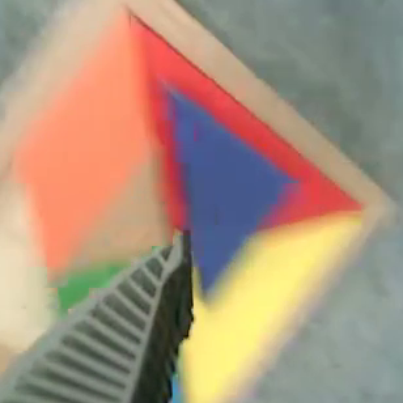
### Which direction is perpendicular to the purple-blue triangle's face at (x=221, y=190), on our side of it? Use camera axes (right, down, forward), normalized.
(0.29, 0.34, -0.89)

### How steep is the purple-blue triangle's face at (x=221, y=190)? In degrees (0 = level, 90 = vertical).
0°

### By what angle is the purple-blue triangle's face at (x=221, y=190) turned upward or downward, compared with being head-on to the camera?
Down by 20°

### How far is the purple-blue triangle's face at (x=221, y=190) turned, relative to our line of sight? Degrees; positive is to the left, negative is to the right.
-20

